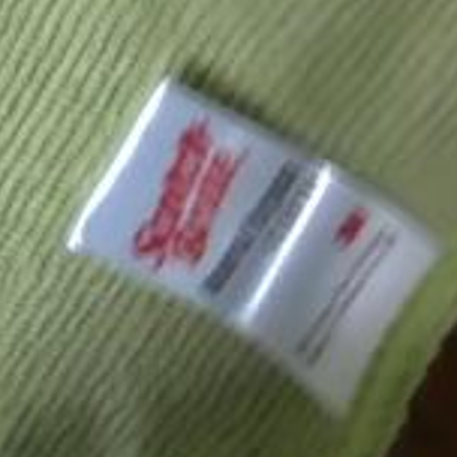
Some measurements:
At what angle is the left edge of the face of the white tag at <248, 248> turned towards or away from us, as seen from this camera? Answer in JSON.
{"direction": "towards", "degrees": 9}

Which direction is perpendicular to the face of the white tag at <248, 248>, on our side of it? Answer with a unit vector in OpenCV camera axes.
(0.14, 0.07, -0.99)

